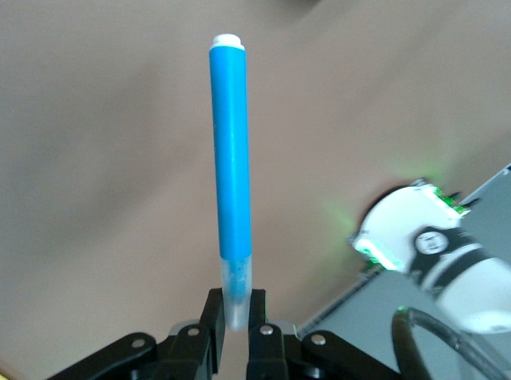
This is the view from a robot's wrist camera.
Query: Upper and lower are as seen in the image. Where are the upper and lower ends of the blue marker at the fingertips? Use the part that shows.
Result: (228,34) and (237,329)
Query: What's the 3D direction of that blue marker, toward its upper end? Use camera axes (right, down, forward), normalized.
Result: (-0.01, -0.96, -0.26)
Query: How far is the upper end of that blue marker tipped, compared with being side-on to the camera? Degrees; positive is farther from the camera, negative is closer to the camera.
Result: -17
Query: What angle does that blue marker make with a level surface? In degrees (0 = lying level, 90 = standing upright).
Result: 21°
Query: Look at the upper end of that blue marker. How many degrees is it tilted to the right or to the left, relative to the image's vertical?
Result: 2° to the left
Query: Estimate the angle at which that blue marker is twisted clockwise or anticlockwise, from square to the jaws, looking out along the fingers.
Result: 0°
